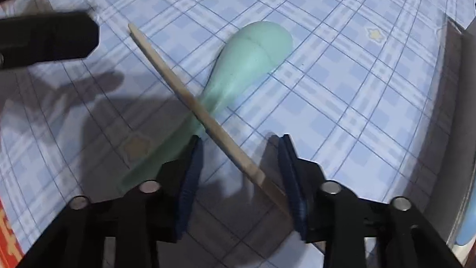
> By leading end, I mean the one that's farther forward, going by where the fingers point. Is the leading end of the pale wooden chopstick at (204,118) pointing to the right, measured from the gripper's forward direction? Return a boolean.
false
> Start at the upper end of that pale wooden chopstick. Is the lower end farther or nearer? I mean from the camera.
nearer
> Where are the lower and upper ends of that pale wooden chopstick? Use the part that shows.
(286,205) and (128,24)
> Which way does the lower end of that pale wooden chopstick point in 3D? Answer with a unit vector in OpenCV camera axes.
(0.66, 0.71, -0.25)
